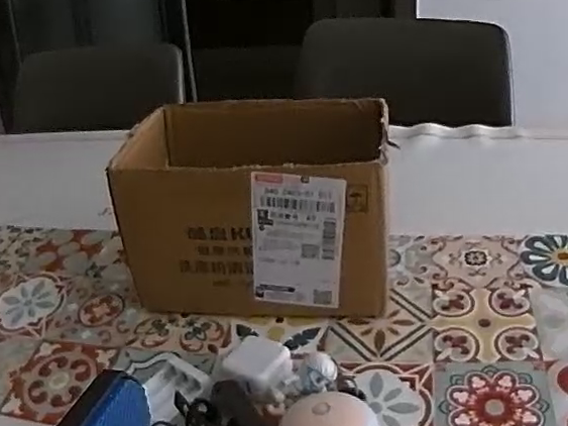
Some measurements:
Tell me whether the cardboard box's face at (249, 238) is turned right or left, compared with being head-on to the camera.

Left

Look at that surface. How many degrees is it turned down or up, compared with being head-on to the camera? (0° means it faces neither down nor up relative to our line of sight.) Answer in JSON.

{"direction": "down", "degrees": 35}

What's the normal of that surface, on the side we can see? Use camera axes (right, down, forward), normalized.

[-0.16, 0.53, -0.83]

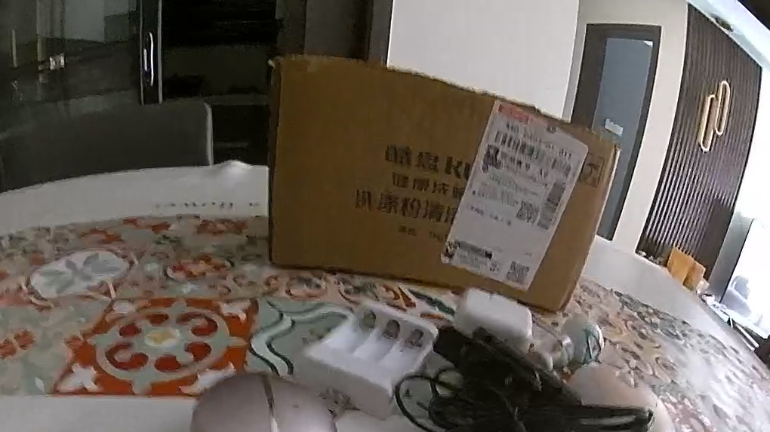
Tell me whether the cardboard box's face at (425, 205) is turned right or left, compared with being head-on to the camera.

Right

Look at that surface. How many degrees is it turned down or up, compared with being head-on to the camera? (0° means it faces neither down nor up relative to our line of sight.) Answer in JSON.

{"direction": "down", "degrees": 18}

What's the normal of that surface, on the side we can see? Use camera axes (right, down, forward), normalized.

[0.14, 0.32, -0.94]

